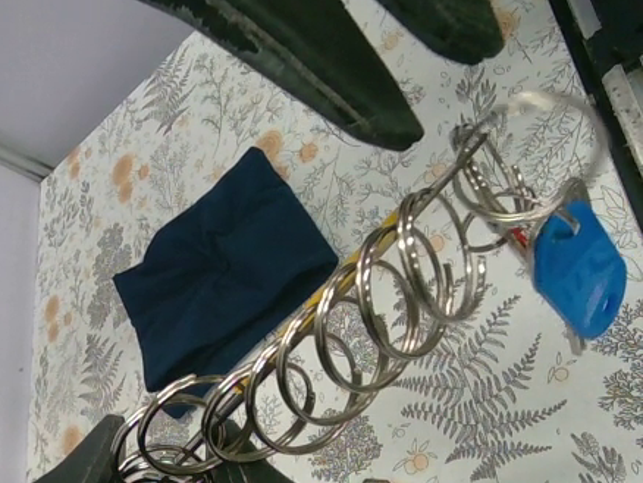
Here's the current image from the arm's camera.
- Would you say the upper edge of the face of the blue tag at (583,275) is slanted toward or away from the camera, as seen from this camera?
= Toward
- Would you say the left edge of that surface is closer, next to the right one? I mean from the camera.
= Yep
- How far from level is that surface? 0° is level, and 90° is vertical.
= 73 degrees
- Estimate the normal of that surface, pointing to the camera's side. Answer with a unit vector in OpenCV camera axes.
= (0.42, 0.30, -0.85)
